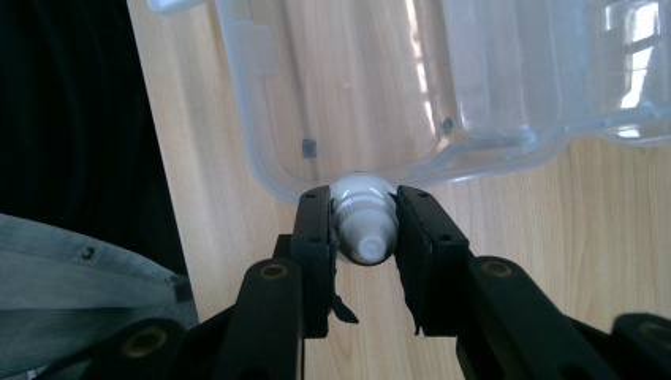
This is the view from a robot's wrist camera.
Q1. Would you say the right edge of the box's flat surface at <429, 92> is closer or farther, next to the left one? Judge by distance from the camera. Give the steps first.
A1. Normal (right, down, forward): (0.09, 0.09, -0.99)
Result: Farther.

